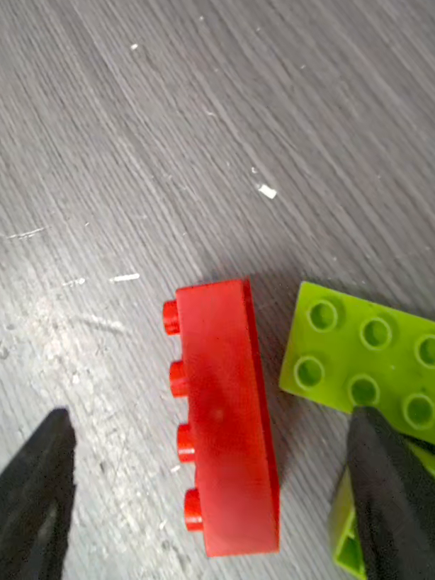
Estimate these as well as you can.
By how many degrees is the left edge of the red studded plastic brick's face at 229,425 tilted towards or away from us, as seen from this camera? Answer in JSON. {"direction": "away", "degrees": 6}
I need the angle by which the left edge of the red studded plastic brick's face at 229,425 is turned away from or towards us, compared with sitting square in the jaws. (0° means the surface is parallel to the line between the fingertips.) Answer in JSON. {"direction": "away", "degrees": 8}
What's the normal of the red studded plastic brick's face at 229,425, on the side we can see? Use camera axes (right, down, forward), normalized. (-0.13, 0.07, -0.99)
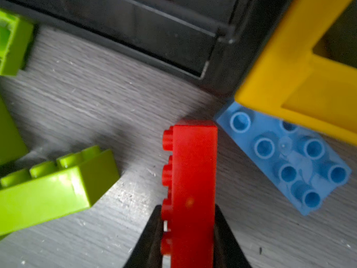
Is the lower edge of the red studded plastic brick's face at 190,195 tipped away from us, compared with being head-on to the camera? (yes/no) Yes
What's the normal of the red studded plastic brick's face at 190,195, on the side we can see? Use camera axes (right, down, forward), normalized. (-0.06, 0.13, -0.99)
